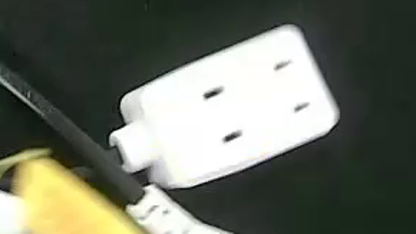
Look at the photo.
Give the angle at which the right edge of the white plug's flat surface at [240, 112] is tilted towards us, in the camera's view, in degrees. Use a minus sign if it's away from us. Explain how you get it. Normal (right, down, forward): [0.38, -0.14, -0.91]
Result: -25
